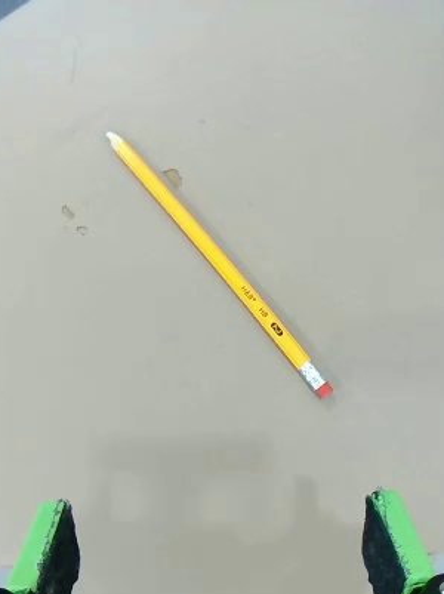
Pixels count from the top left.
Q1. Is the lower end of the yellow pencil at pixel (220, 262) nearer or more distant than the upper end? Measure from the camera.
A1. nearer

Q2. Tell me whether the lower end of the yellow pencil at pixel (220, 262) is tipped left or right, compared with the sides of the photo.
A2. right

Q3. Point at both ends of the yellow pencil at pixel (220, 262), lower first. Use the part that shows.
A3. (328, 395) and (108, 132)

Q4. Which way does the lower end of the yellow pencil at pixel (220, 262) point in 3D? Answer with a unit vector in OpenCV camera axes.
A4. (0.61, 0.75, -0.25)

